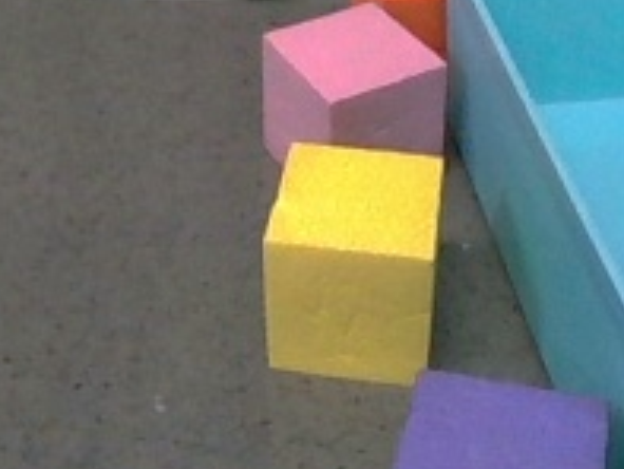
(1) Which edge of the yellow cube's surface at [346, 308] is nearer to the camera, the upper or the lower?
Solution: The upper edge.
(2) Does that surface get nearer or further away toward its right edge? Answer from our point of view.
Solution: Nearer.
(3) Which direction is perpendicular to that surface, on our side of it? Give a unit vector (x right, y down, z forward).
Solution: (-0.18, 0.65, -0.74)
